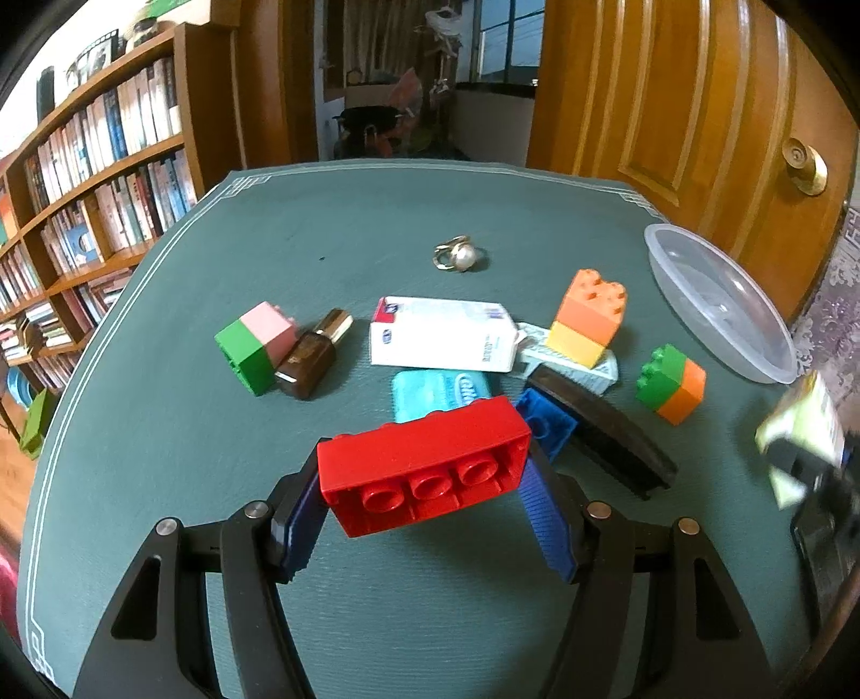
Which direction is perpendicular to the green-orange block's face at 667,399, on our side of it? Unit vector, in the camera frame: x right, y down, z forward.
(-0.67, 0.53, -0.52)
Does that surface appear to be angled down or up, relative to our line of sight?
down
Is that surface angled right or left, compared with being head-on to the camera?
left
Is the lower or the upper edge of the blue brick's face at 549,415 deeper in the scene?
upper
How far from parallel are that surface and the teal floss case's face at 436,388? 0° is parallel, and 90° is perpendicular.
9 degrees
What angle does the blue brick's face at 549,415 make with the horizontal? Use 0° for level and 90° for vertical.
9 degrees
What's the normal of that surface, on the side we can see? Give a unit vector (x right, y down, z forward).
(-0.07, -0.58, -0.82)
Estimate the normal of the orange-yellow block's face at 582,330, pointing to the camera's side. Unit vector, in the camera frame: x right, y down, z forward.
(-0.56, 0.61, -0.56)
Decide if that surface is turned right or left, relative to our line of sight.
left
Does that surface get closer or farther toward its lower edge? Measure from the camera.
farther
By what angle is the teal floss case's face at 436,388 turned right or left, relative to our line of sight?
5 degrees right
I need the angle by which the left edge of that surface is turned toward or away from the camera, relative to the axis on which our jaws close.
2 degrees toward
